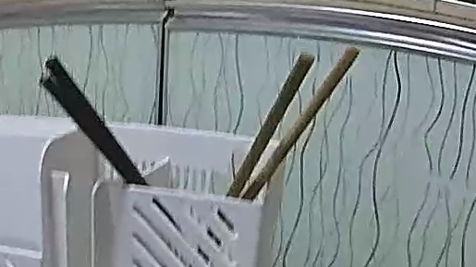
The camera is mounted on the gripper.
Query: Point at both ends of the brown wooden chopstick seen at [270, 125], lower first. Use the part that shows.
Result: [230, 197] and [309, 53]
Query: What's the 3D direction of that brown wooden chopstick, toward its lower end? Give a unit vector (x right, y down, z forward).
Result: x=-0.37, y=0.74, z=0.55
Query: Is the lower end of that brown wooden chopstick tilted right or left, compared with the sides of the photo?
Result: left
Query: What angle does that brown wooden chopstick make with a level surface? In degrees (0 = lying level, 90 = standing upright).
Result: 60°
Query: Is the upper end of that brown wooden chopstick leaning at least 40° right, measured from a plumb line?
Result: no
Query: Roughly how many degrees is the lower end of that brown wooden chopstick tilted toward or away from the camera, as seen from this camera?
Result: 32° away
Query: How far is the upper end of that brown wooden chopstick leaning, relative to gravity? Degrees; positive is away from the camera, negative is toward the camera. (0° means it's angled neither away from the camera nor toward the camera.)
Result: -25
